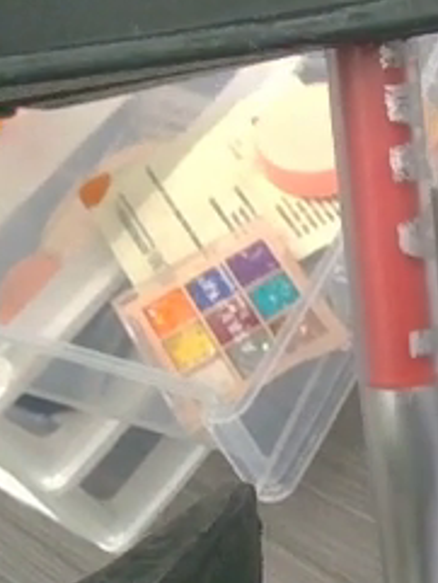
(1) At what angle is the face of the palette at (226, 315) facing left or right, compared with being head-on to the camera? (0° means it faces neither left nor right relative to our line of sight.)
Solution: Left by 21 deg
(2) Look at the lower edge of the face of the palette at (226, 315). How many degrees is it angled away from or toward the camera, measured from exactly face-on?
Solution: Toward the camera by 33 deg
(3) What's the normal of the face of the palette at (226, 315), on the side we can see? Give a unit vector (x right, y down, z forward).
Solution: (-0.32, -0.53, -0.79)
